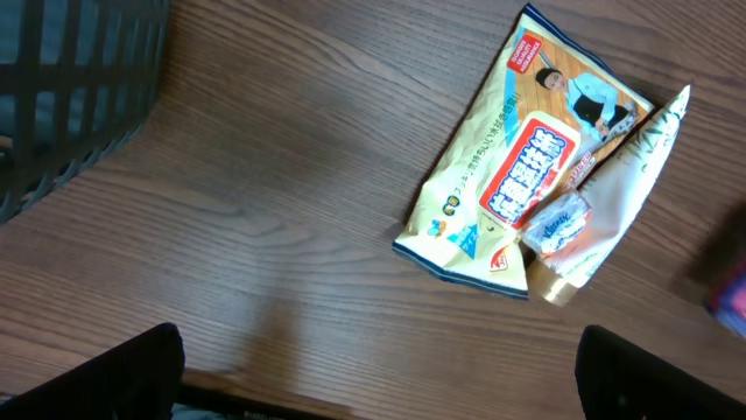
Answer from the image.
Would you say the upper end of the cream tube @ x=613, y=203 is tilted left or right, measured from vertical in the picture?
right

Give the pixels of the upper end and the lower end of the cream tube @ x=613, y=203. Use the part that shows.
x=684, y=85 and x=552, y=303

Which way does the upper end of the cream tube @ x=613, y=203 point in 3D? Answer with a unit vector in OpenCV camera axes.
x=0.46, y=-0.88, z=-0.12

